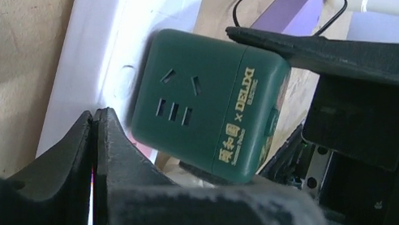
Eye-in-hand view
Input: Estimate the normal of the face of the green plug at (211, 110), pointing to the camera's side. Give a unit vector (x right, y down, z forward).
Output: x=-0.24, y=0.06, z=-0.97
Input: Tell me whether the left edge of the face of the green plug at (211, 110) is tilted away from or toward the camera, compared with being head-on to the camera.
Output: Away
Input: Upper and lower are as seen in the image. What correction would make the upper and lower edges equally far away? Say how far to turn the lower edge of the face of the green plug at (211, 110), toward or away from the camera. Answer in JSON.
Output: {"turn": "toward", "degrees": 3}
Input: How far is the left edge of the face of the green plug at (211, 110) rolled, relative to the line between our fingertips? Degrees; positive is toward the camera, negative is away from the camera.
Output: -28
